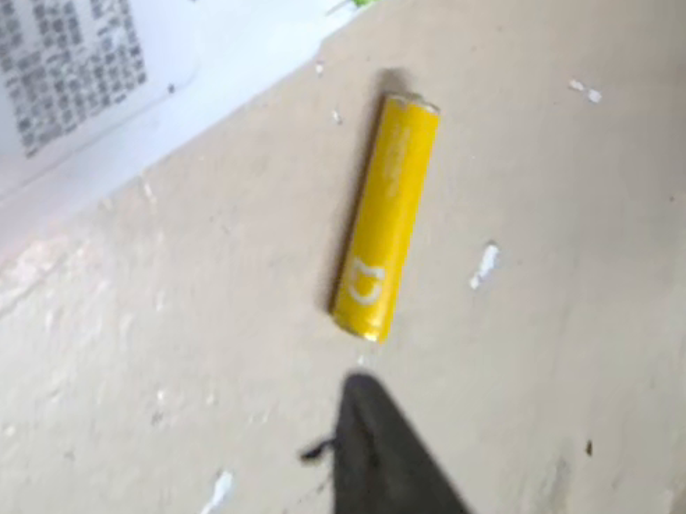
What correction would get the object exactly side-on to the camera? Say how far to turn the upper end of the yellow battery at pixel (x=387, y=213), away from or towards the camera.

turn it away from the camera by 5 degrees

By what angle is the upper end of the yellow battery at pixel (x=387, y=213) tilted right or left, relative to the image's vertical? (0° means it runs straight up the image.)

right by 14 degrees

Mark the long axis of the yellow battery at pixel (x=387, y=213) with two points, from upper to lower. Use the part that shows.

(x=416, y=98) and (x=356, y=335)

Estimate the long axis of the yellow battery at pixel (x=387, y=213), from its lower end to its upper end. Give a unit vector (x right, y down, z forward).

[0.30, -0.94, -0.14]

